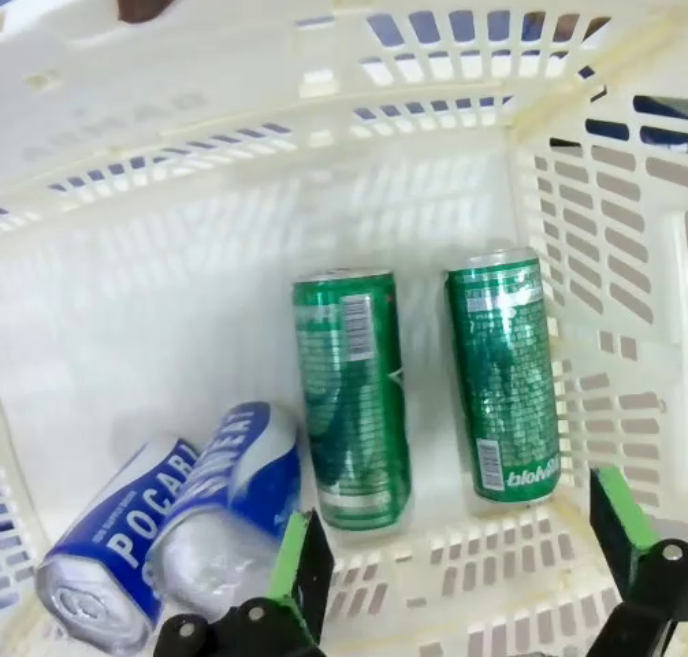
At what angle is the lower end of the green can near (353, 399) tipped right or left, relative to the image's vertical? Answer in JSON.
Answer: {"direction": "right", "degrees": 7}
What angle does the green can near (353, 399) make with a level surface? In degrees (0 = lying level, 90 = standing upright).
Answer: 1°
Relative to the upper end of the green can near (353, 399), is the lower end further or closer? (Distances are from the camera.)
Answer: Further
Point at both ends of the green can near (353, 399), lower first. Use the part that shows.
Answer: (372, 529) and (338, 269)
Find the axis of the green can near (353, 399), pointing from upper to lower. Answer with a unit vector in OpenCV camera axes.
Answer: [0.11, 0.99, 0.12]
